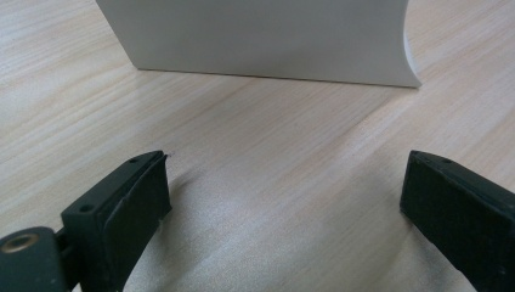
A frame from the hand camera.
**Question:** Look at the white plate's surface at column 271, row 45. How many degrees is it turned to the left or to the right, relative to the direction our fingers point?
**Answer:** Left by 8 degrees.

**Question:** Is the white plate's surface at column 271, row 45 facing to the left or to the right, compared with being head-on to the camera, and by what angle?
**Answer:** Left by 5 degrees.

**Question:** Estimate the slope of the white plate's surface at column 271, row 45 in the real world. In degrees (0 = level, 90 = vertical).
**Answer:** 85 degrees.

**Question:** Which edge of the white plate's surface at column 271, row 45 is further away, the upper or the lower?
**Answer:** Lower.

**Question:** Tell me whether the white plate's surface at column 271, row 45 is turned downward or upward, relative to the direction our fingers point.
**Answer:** Down.

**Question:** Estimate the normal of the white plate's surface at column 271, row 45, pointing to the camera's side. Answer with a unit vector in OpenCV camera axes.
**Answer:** [-0.10, 0.84, -0.53]

